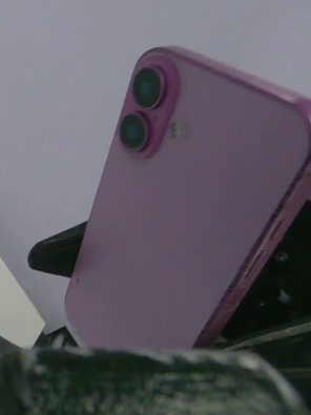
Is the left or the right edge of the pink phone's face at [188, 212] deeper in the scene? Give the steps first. Normal (right, down, forward): (-0.71, 0.14, -0.69)
Result: the left edge
